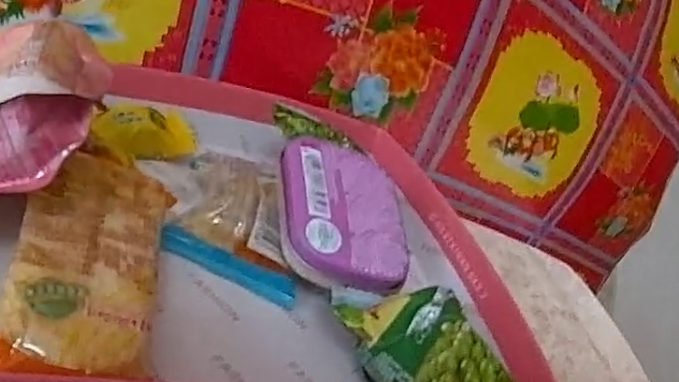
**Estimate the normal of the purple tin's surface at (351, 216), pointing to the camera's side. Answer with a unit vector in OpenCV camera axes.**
(0.43, -0.60, -0.67)

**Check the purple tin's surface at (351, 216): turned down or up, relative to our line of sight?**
Up

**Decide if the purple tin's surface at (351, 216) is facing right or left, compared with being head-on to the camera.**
Right

